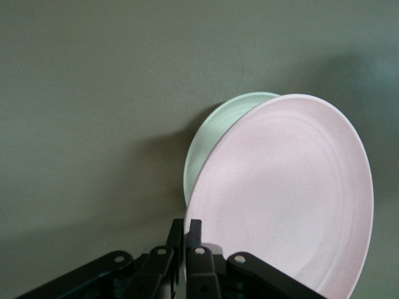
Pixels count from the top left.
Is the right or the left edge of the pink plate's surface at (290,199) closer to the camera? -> left
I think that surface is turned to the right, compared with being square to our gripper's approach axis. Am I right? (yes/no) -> yes
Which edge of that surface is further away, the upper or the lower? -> lower
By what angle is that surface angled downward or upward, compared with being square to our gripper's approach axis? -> down by 2°
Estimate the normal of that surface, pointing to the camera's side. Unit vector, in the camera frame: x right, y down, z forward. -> (0.24, 0.11, -0.97)
